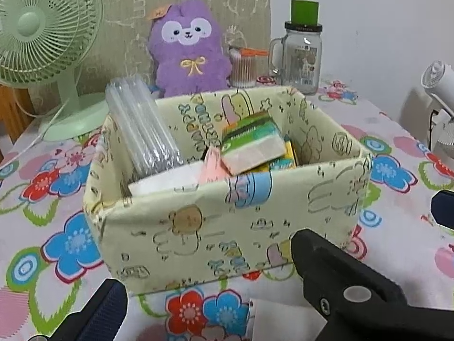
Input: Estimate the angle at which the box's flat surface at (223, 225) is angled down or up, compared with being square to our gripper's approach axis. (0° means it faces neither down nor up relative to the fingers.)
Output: down by 26 degrees
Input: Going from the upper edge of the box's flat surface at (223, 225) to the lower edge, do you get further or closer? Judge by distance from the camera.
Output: further
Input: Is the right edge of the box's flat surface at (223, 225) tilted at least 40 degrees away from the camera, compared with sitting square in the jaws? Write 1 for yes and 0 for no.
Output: 0
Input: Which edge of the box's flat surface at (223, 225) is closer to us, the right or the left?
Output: left
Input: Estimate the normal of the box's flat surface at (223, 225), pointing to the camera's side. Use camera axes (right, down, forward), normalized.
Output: [0.25, 0.57, -0.78]
